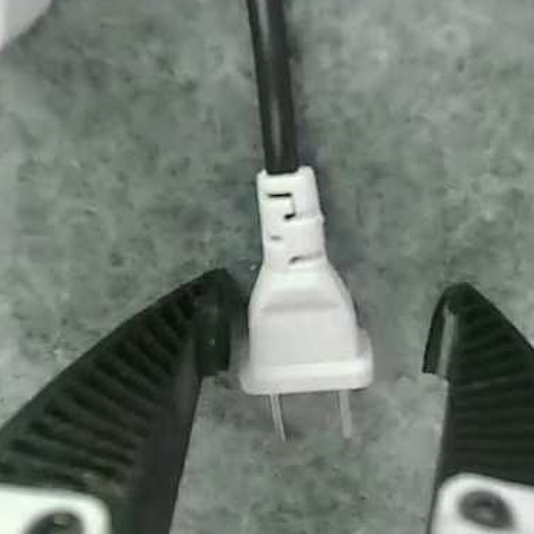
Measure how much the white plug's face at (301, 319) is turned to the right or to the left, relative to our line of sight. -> 1 deg left.
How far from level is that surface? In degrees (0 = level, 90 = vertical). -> 1 deg.
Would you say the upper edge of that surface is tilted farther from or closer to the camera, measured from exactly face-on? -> Closer.
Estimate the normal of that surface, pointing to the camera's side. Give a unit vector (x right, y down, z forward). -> [-0.06, 0.46, -0.89]
